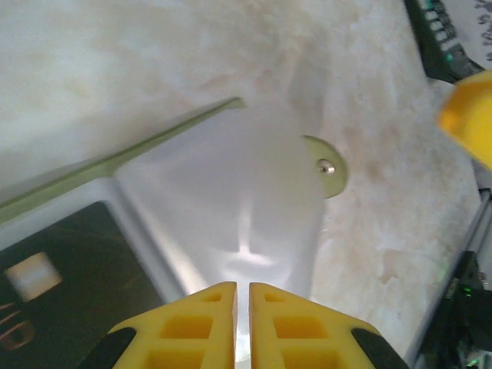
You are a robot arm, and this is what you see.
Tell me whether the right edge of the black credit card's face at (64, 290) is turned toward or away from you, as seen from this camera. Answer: Away from me.
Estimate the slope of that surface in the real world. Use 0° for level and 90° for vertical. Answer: 2 degrees.
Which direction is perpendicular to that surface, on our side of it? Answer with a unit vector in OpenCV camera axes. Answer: [0.63, -0.16, -0.76]
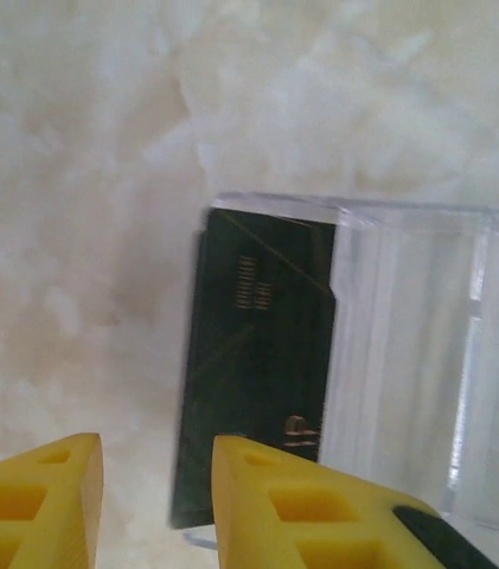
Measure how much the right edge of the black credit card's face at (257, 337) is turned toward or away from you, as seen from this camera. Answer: Away from me by 17 degrees.
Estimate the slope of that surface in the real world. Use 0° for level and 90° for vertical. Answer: 28 degrees.
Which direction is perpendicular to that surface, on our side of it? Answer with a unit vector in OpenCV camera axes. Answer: [0.28, 0.09, -0.96]
